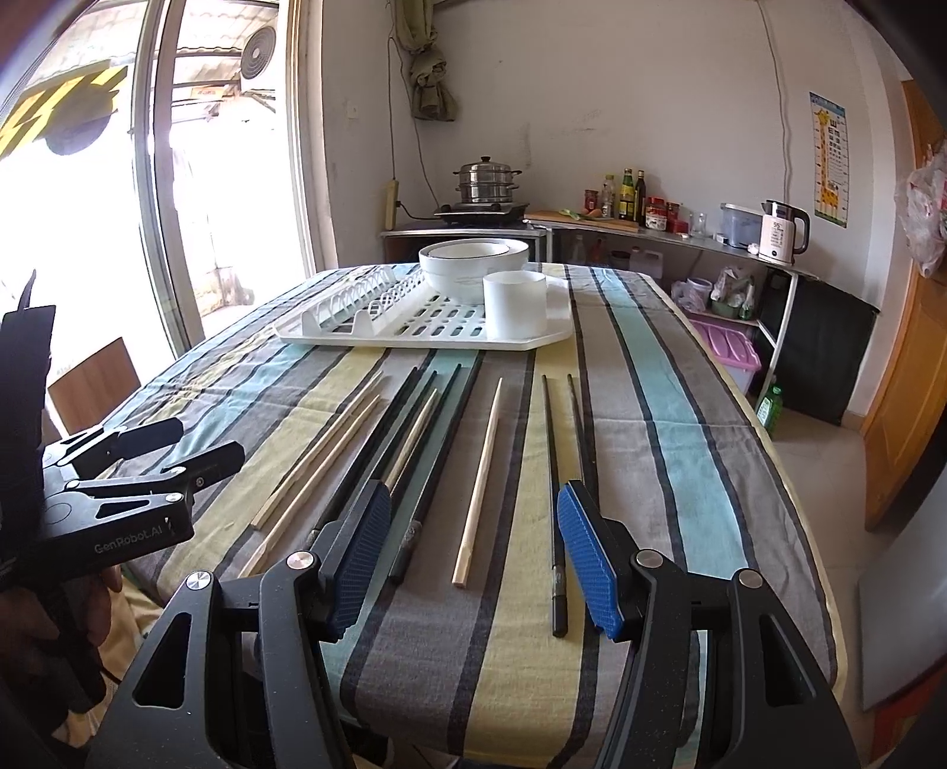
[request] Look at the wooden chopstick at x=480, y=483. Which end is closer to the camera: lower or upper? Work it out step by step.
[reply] Ends: upper x=501, y=378; lower x=457, y=586
Axis, lower to upper (right, down, forward): (0.16, -0.53, 0.83)
Result: the lower end
